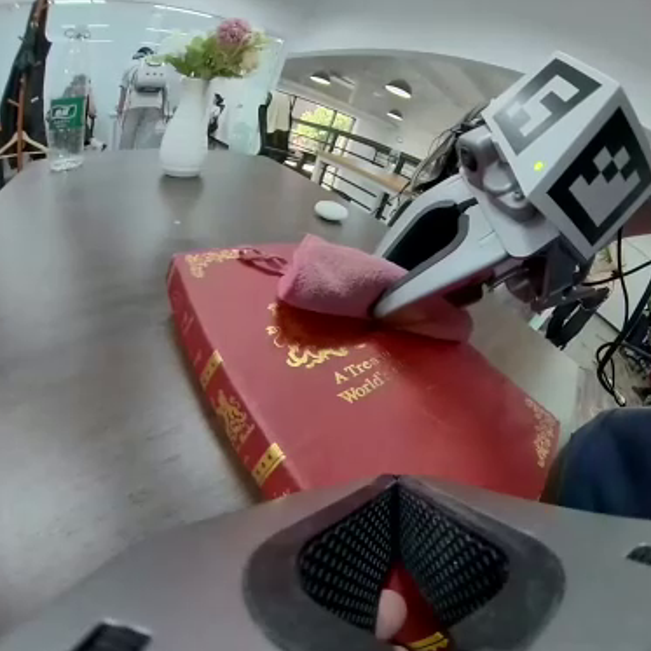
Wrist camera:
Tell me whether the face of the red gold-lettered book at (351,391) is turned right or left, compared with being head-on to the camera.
right
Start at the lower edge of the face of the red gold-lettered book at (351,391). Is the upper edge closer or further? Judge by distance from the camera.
further
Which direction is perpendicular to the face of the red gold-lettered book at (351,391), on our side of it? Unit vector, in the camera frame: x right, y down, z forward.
(0.21, -0.76, -0.61)
